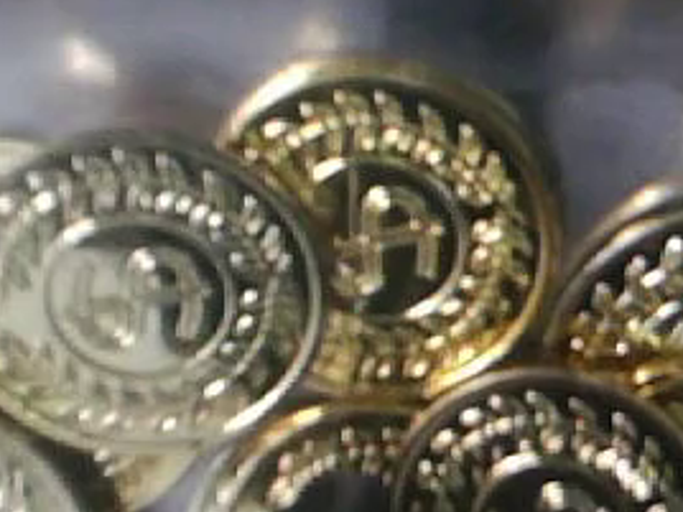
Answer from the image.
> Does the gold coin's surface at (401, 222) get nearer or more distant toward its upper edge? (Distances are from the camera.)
Nearer.
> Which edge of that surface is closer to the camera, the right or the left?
Right.
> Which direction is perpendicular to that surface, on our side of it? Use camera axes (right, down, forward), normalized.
x=-0.18, y=0.31, z=-0.93
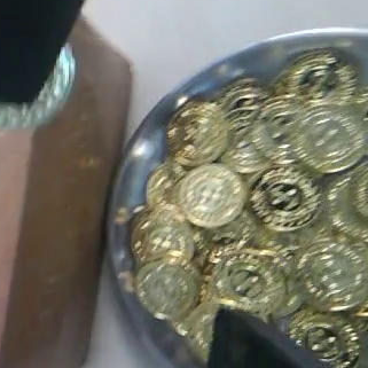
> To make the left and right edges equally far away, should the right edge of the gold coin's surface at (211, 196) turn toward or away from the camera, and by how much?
Turn it 12° away from the camera.
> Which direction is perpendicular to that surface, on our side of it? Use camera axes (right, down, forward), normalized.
x=-0.25, y=-0.19, z=-0.95
